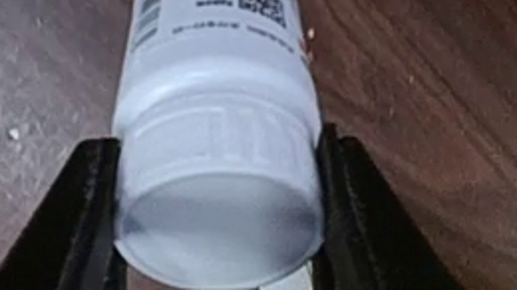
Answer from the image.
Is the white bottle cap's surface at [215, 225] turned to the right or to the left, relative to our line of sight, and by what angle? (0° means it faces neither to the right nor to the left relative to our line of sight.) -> 0 degrees
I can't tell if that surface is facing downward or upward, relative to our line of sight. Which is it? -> down
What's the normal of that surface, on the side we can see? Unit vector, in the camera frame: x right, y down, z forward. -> (0.06, 0.58, -0.81)
